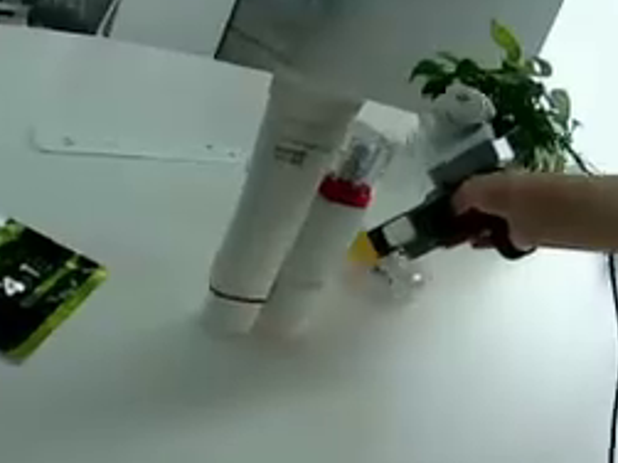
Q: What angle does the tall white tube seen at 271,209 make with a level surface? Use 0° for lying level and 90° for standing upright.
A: 88°.
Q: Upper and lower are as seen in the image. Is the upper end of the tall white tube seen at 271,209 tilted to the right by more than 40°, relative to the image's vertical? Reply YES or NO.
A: NO
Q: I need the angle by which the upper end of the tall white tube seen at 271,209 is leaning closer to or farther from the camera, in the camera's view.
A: Closer to the camera by 24°.
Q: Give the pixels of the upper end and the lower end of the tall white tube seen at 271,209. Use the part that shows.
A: 319,86 and 222,332
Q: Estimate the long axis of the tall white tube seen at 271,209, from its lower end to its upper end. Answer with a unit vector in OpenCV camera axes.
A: [0.37, -0.85, -0.39]
